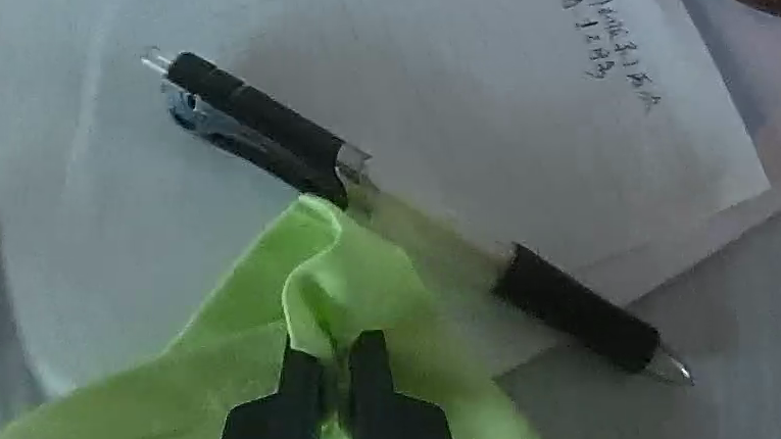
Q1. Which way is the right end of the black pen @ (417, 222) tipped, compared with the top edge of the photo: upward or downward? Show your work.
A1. Ends: right (691, 381); left (139, 64)
Result: down

